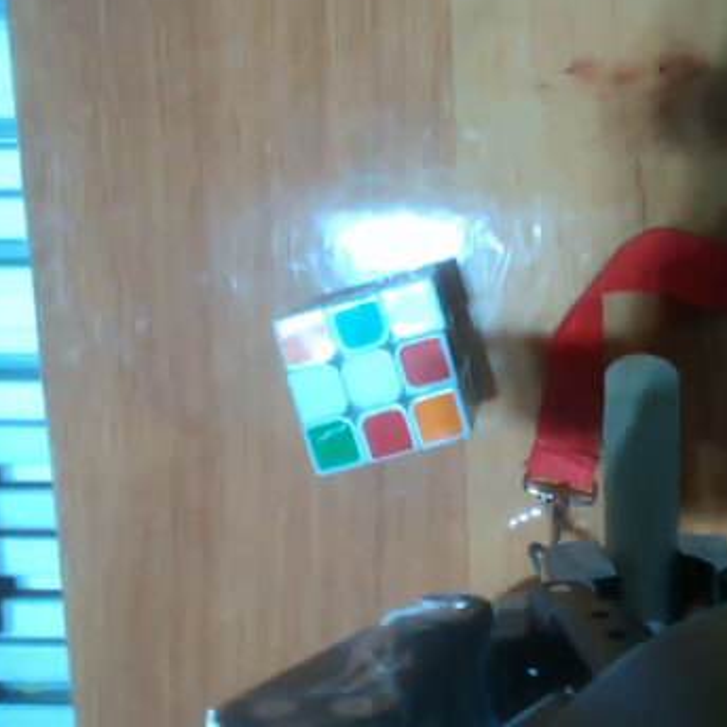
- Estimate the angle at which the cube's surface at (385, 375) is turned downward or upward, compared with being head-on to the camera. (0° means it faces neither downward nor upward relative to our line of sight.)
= 10 degrees down
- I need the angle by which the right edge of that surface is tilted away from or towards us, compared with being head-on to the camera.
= 8 degrees towards
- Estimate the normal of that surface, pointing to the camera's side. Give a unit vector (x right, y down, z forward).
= (-0.15, 0.16, -0.98)
